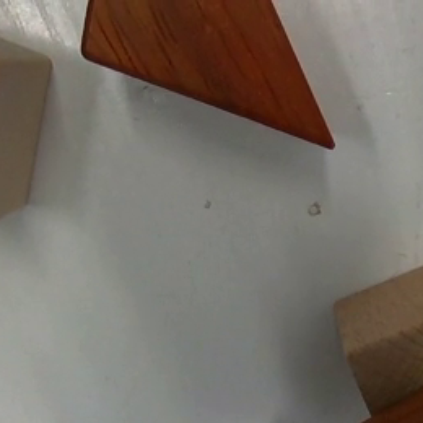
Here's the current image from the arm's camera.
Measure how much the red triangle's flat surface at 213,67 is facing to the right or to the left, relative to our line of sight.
4 degrees to the left
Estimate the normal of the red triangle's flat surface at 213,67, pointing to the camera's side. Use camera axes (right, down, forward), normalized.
[-0.08, 0.22, -0.97]
